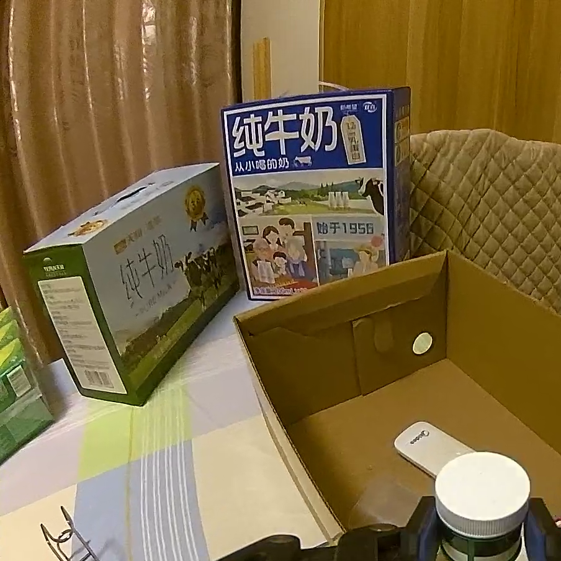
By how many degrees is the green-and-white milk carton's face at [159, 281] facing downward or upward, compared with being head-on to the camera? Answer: 0 degrees
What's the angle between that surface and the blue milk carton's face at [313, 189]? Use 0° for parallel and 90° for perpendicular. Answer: 90 degrees
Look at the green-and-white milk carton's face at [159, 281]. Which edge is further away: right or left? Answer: the right edge
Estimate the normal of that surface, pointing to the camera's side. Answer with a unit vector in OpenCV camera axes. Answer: [0.89, 0.02, -0.45]
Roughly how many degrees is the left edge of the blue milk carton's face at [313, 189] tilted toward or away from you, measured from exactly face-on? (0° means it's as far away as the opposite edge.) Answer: 23 degrees away from me
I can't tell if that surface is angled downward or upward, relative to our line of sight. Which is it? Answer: downward
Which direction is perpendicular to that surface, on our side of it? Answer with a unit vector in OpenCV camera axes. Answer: [-0.42, 0.44, -0.79]
